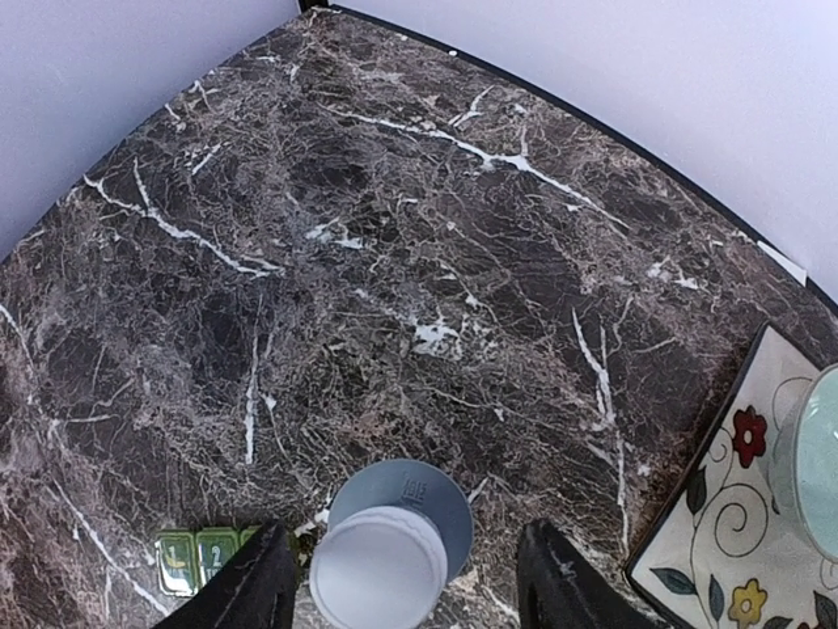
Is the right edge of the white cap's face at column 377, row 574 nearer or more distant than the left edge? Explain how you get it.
Normal (right, down, forward): [-0.15, -0.32, -0.94]
Result: nearer
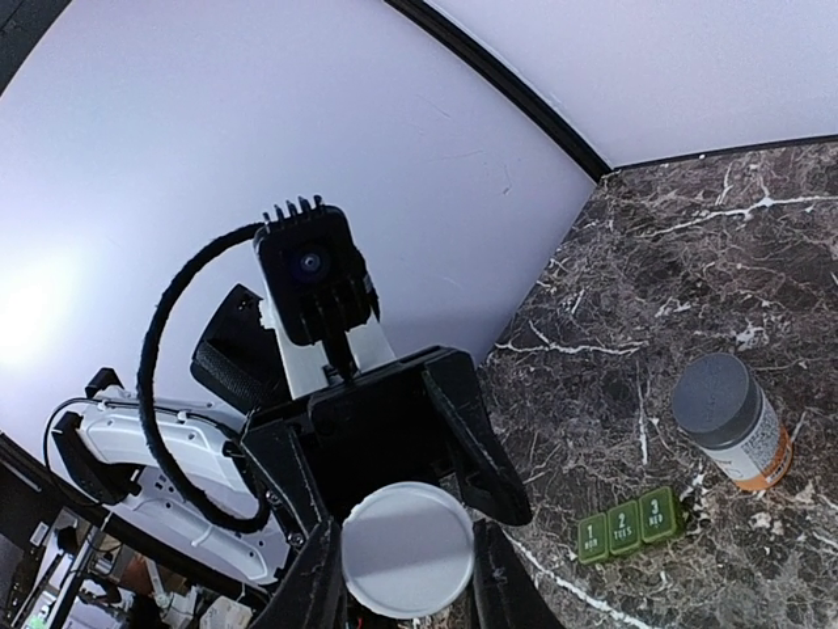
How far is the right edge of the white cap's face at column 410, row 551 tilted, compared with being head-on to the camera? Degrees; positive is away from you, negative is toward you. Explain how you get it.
Normal (right, down, forward): [-0.01, -0.34, -0.94]
Result: -2
